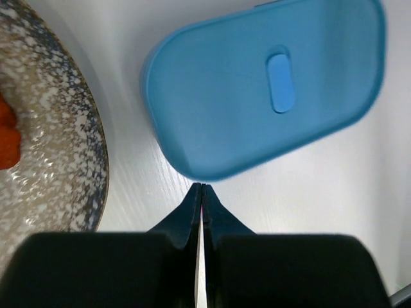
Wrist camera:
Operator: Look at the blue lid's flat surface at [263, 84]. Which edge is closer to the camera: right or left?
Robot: the left edge
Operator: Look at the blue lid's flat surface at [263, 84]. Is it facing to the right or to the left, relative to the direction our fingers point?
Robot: to the right
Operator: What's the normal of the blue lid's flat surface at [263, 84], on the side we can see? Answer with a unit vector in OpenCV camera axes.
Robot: [0.34, 0.29, -0.90]
